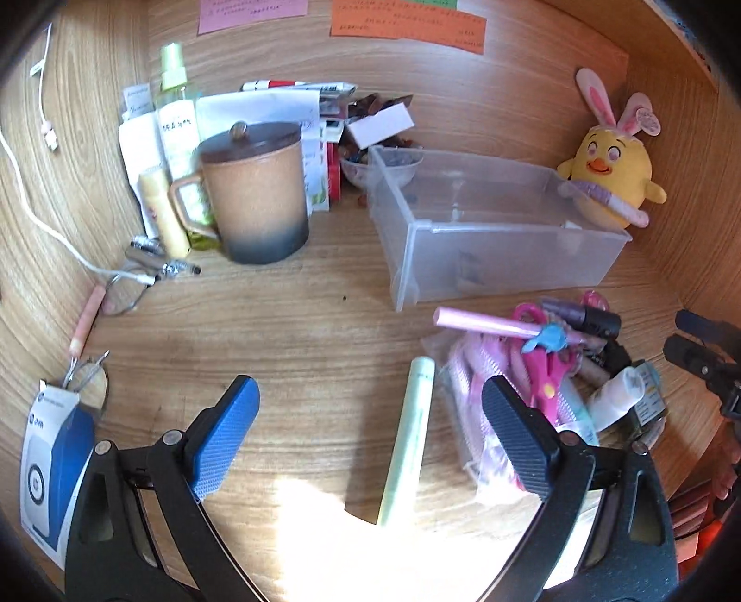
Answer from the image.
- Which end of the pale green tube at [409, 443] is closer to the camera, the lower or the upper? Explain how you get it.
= Ends: upper [423, 356]; lower [391, 527]
Axis, lower to upper (right, down, forward): x=0.22, y=-0.71, z=0.66
Result: lower
